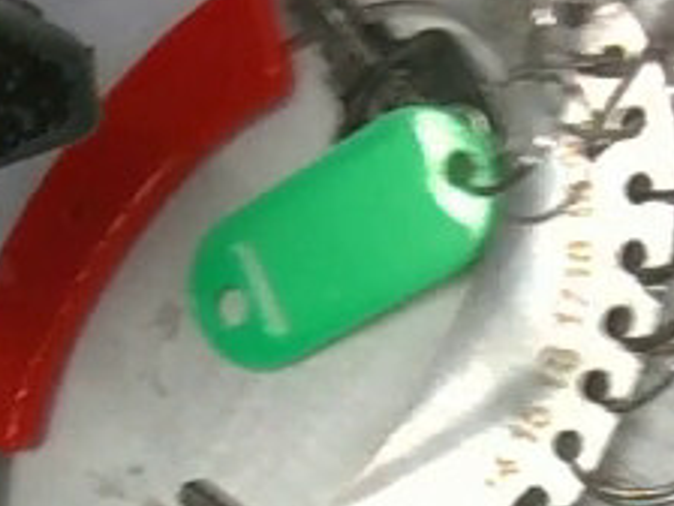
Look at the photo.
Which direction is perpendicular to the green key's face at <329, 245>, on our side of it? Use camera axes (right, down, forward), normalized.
x=-0.45, y=-0.03, z=-0.89
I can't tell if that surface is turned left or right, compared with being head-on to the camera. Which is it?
left
